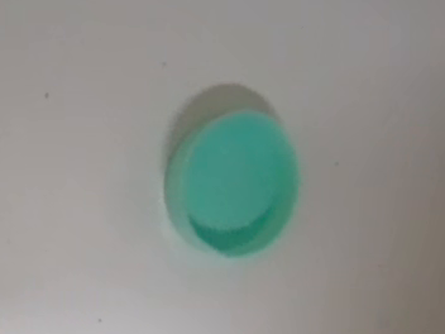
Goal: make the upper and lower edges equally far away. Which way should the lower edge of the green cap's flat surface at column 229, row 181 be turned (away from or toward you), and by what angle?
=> Turn it 3 deg toward me
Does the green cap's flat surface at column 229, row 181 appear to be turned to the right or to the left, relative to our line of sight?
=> To the right
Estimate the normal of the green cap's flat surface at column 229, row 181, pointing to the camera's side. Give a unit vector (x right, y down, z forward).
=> (0.46, 0.04, -0.89)
